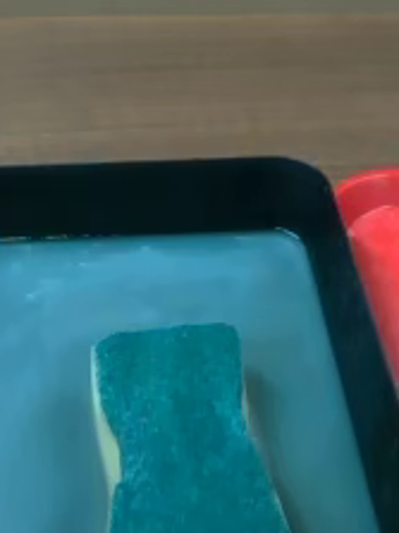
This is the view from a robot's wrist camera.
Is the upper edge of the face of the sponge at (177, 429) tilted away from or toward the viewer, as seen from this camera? away from the viewer
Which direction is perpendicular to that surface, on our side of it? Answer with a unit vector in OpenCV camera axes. (0.00, -0.73, -0.68)
